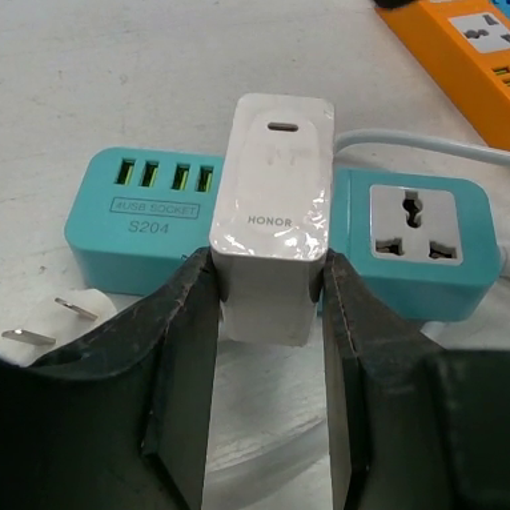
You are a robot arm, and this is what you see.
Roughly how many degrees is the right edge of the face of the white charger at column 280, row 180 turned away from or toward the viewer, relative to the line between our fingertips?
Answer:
2 degrees away from the viewer
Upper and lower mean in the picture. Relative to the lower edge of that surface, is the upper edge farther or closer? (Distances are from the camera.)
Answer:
farther
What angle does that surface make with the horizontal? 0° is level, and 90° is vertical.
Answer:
7 degrees
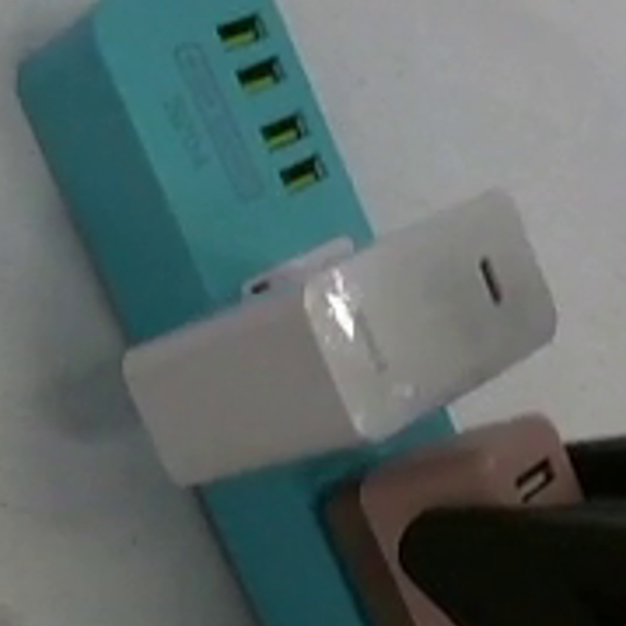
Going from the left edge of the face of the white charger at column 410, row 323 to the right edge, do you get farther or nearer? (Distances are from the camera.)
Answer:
farther
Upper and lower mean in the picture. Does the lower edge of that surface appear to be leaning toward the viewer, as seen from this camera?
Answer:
yes
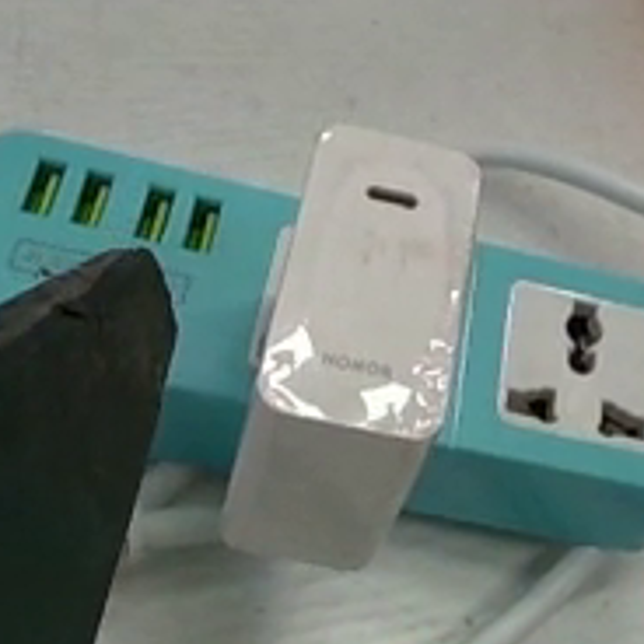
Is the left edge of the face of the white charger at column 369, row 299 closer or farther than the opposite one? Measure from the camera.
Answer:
closer
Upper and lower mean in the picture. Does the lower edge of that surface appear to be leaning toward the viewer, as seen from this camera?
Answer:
yes
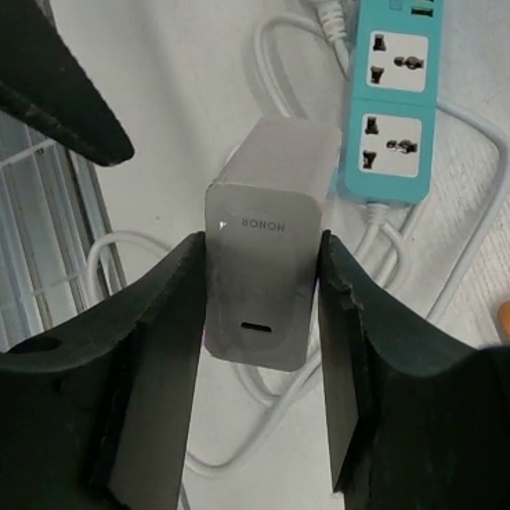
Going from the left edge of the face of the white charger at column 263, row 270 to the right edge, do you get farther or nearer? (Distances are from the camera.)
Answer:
nearer
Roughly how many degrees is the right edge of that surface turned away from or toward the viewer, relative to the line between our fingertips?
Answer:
10 degrees toward the viewer
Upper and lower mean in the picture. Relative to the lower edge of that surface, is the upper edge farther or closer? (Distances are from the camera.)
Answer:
closer
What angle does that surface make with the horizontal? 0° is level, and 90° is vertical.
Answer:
25 degrees
